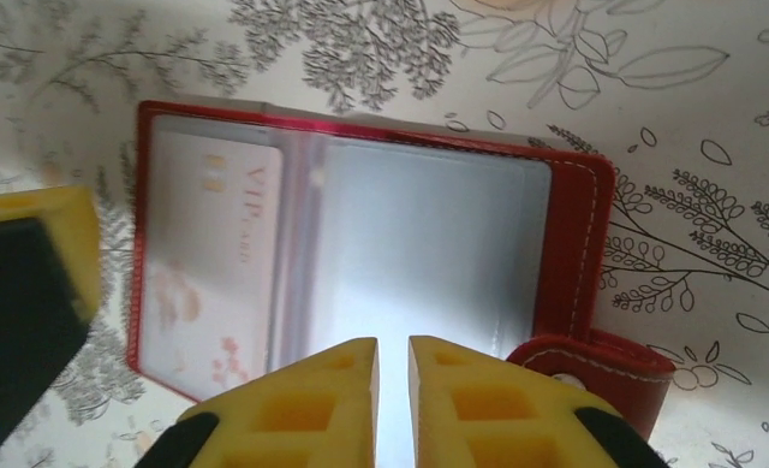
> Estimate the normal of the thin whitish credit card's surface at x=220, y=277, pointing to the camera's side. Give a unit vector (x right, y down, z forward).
[-0.42, 0.14, -0.90]
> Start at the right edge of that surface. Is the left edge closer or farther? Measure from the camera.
farther
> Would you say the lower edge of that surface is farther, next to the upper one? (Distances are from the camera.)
yes
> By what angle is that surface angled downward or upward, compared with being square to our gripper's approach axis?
24° upward
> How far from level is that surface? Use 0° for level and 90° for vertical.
3°
